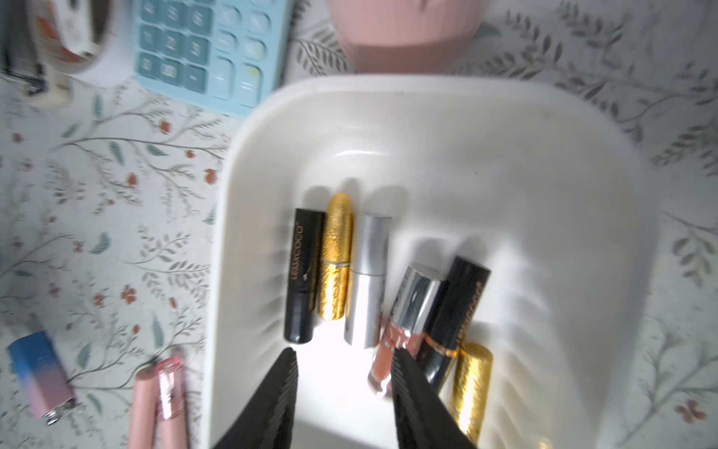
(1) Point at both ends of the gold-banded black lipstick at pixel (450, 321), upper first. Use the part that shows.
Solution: (475, 262) and (423, 383)
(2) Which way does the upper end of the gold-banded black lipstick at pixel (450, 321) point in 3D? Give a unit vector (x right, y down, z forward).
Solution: [0.37, -0.92, -0.09]
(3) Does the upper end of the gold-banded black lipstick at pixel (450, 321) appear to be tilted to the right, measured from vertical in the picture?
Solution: Yes
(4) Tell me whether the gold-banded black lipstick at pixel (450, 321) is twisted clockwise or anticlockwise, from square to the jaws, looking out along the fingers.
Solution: Clockwise
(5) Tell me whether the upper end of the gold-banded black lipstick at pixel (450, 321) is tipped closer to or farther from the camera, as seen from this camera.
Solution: Closer
